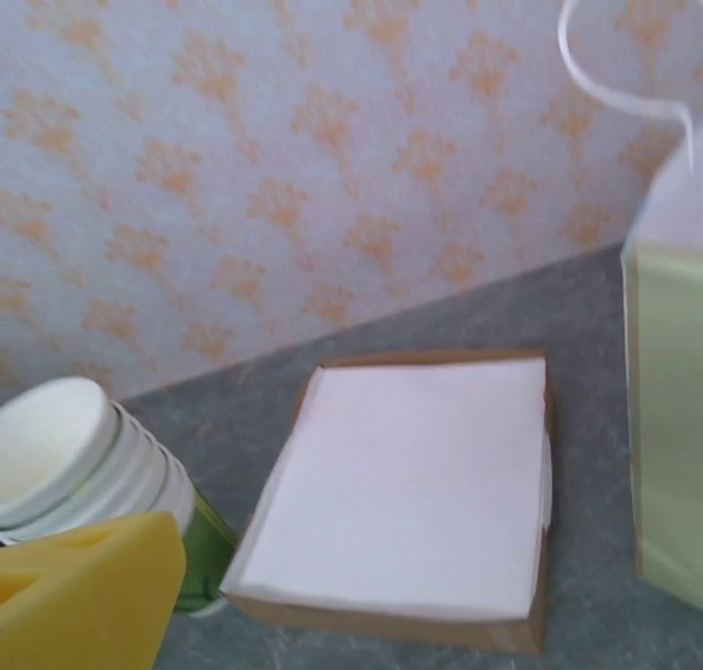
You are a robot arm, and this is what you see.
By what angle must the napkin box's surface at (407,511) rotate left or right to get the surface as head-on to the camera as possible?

turn it 19° right

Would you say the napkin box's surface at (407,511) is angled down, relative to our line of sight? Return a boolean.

false

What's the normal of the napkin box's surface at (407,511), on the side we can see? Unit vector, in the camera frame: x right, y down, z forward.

(-0.34, -0.71, -0.62)

